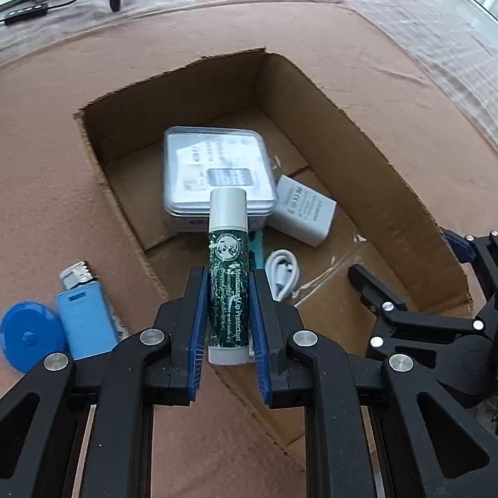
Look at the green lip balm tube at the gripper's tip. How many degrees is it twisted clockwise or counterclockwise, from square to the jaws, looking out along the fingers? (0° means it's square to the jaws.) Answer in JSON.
{"direction": "none", "degrees": 0}
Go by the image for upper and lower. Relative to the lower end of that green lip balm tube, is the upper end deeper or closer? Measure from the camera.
deeper
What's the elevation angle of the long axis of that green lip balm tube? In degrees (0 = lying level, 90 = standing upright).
6 degrees
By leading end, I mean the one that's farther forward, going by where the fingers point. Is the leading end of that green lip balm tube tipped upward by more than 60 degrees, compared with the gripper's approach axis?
nope
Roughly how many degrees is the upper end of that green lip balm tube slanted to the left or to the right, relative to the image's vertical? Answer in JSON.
{"direction": "none", "degrees": 0}
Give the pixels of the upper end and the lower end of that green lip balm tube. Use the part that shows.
x=230, y=186 and x=229, y=365
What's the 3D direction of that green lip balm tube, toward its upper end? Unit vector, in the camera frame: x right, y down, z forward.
x=-0.02, y=-0.97, z=0.23
